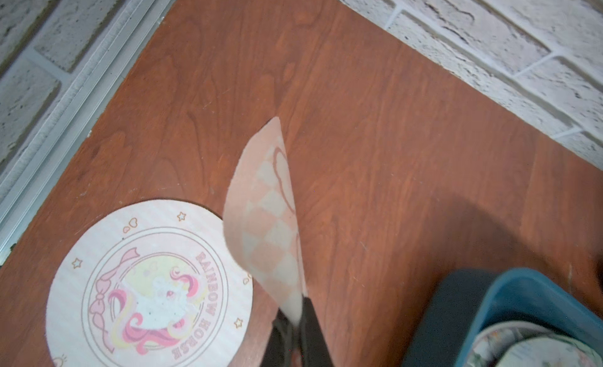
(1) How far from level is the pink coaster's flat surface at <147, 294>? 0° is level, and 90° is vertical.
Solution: 1°
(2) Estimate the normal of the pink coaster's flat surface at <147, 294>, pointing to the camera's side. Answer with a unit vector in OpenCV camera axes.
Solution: x=0.18, y=-0.11, z=-0.98
